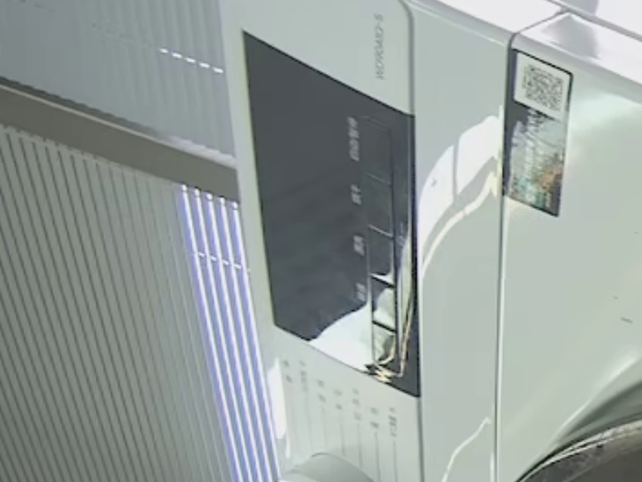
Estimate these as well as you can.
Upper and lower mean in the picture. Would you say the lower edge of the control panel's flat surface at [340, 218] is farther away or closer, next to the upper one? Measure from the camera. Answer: Farther away
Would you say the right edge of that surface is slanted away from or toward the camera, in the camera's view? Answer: Toward the camera
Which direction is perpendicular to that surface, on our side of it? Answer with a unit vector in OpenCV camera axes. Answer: [-0.68, 0.39, -0.62]
